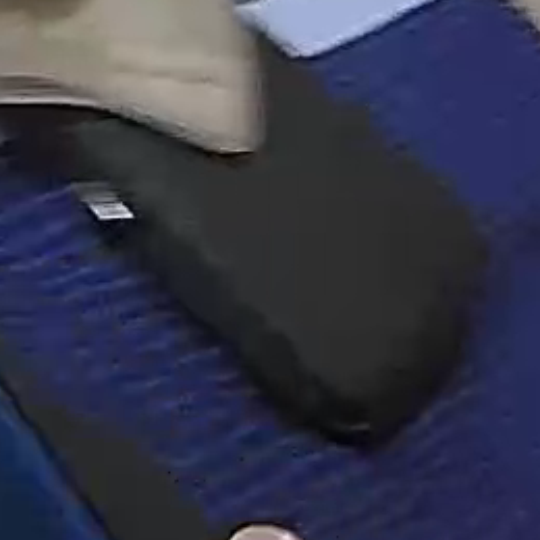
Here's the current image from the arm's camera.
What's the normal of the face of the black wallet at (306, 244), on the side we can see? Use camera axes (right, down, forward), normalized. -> [0.45, -0.62, -0.64]
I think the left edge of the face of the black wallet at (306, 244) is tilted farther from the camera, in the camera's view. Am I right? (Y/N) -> N
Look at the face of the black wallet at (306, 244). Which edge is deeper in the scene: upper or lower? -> Upper
